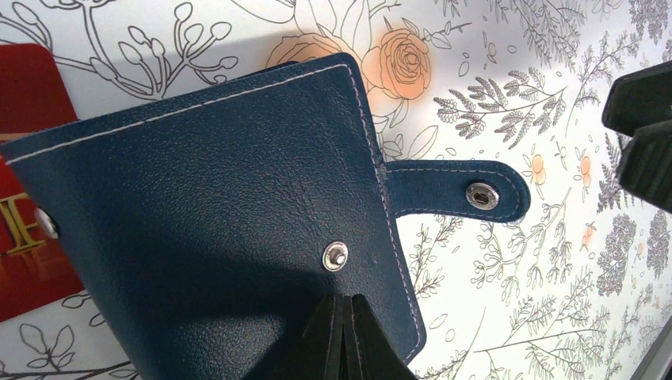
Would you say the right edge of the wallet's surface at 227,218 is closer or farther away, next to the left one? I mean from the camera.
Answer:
Farther away
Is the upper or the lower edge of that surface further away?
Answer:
Lower
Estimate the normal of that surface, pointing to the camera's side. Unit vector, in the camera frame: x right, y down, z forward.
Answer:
[0.56, 0.10, -0.82]
